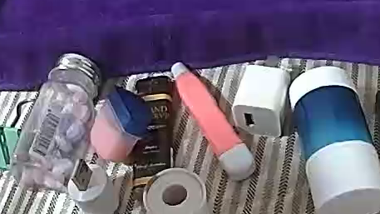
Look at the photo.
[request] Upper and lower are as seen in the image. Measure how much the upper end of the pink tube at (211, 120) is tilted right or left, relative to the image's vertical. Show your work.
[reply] Ends: upper (176, 63); lower (247, 176)
Result: left by 32°
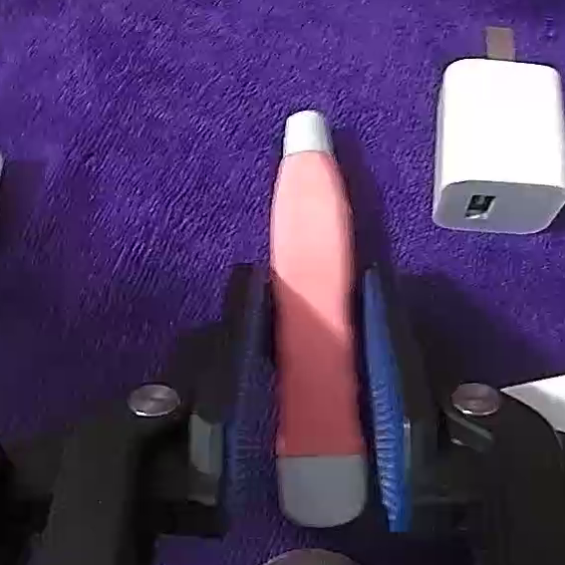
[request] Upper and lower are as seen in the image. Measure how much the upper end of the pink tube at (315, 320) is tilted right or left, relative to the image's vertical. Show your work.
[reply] Ends: upper (304, 111); lower (326, 527)
Result: left by 3°
